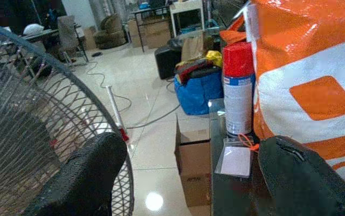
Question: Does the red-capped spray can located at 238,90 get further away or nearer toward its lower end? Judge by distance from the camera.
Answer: further away

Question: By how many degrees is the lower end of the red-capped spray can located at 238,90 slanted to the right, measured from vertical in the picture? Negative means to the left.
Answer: 3

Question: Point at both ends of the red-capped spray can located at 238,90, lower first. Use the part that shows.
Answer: 240,134 and 235,42

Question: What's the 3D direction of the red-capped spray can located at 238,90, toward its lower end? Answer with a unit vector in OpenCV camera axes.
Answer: (0.19, 0.90, 0.39)

